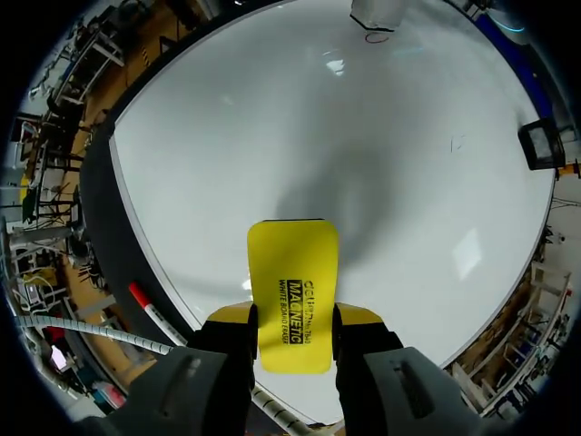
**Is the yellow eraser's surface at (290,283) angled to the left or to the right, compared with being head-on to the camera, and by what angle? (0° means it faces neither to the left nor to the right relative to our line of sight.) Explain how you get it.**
Normal (right, down, forward): (-0.08, 0.04, -1.00)
Result: left by 5 degrees

